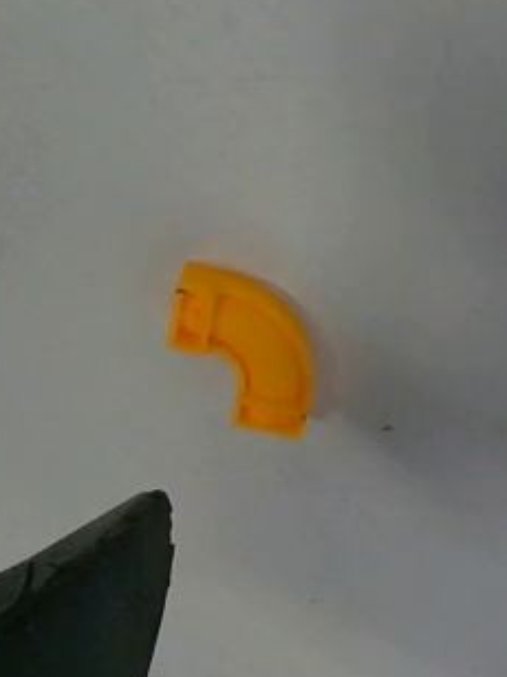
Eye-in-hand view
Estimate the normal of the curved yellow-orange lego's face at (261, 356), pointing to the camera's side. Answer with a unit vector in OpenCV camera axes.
x=-0.07, y=0.43, z=-0.90
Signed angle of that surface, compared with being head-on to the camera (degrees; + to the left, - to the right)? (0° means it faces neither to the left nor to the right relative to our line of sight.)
4
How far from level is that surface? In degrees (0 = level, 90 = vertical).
7°.
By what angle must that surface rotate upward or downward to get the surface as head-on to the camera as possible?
Turn it 27° upward.
